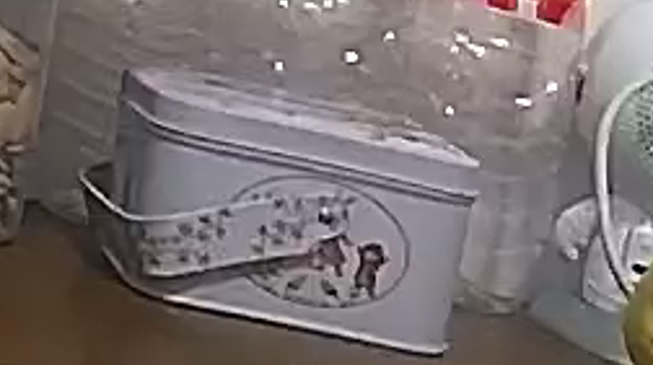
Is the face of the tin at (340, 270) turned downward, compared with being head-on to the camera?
Yep.
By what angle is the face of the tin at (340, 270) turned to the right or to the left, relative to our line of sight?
19° right.
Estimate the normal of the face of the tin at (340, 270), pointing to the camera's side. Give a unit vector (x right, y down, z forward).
(0.31, 0.13, -0.94)
